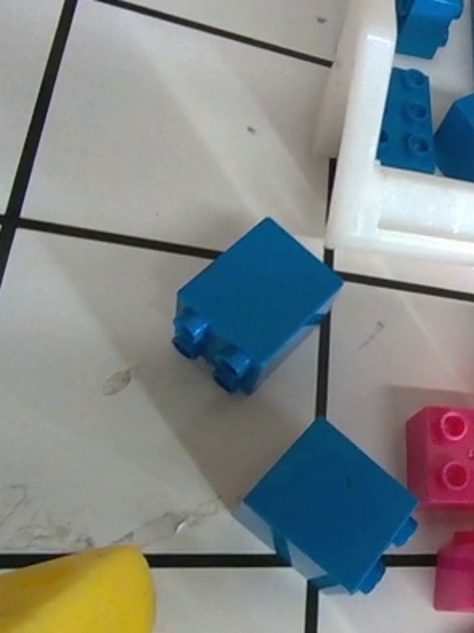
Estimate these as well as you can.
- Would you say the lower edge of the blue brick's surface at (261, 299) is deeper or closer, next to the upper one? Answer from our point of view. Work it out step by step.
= Normal (right, down, forward): x=0.09, y=-0.38, z=-0.92
Result: Closer.
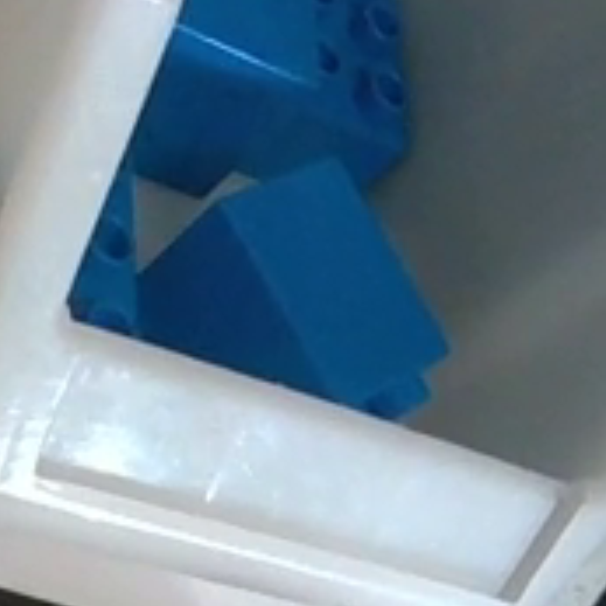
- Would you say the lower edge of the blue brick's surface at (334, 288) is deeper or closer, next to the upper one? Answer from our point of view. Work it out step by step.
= Normal (right, down, forward): x=0.63, y=-0.48, z=-0.61
Result: Closer.
